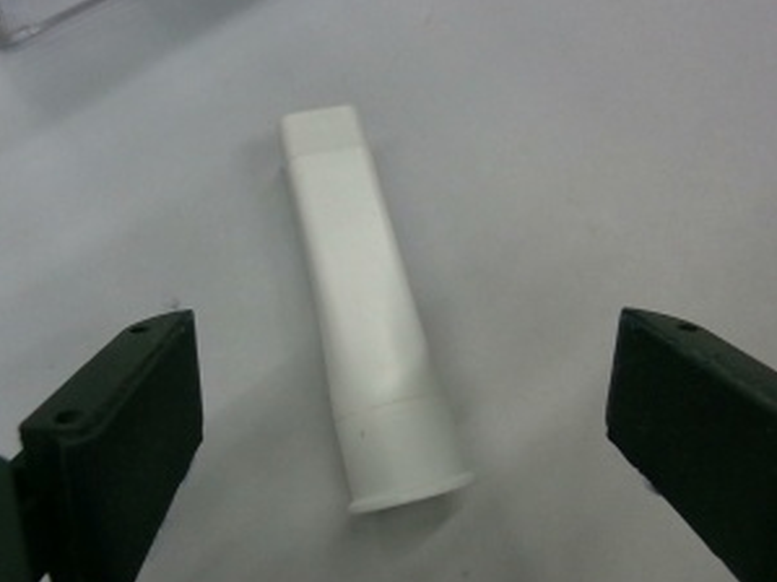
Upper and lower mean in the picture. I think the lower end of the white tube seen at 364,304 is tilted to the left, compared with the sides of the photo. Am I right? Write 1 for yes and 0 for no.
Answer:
0
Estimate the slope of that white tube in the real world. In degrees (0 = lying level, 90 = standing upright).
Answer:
2°
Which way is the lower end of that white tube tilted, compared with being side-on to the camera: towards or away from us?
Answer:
towards
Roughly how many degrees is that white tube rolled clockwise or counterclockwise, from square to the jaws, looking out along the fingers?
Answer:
15° CCW
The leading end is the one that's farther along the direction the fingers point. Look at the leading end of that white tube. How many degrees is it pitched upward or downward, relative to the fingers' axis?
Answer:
54° up
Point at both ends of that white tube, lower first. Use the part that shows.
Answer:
410,502 and 319,107
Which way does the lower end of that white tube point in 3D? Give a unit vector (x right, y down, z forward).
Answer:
[0.23, 0.92, -0.31]
